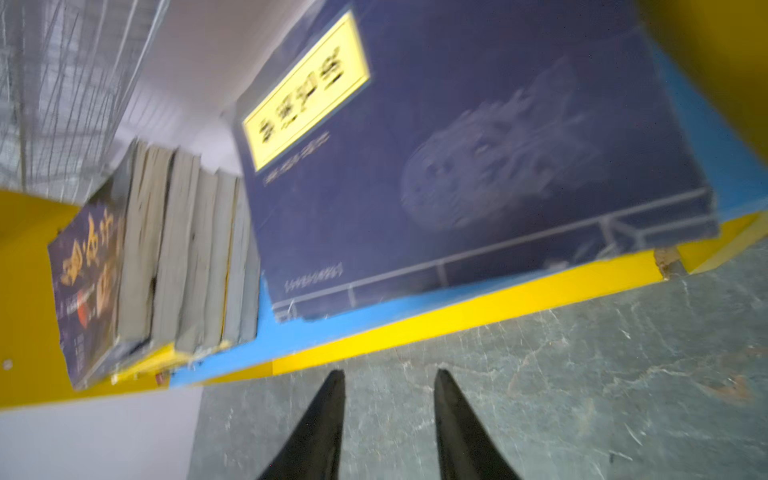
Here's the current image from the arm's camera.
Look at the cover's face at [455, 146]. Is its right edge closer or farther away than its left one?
closer
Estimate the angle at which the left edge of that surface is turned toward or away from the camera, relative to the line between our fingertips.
36° away
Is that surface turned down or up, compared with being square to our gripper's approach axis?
up
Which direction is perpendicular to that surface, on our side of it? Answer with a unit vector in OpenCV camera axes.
[-0.59, 0.09, -0.80]
